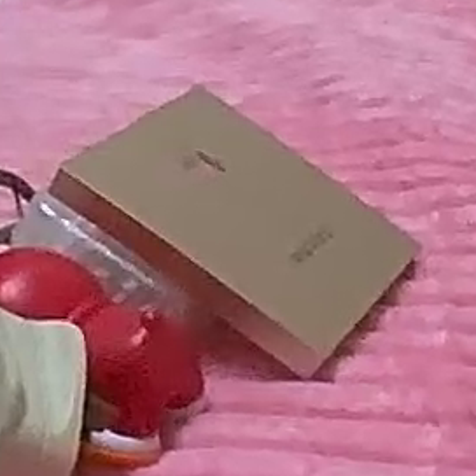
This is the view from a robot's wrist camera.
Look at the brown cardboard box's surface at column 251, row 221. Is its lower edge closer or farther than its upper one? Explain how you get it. Normal (right, down, forward): (0.43, -0.73, -0.52)
Result: Closer.
